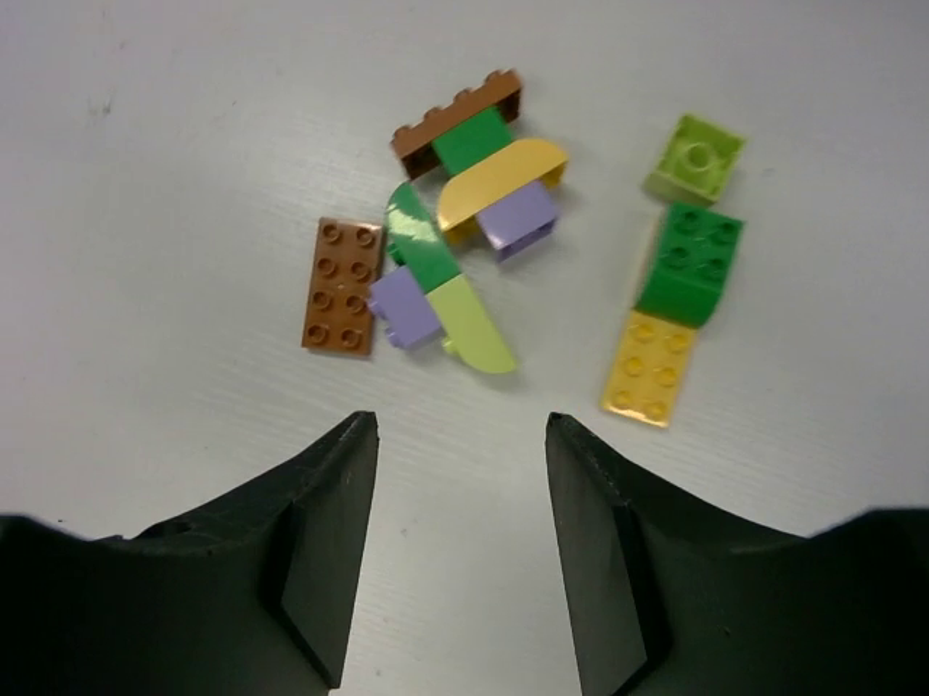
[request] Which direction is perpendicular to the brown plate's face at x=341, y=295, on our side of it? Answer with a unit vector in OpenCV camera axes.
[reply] [-0.05, -0.03, -1.00]
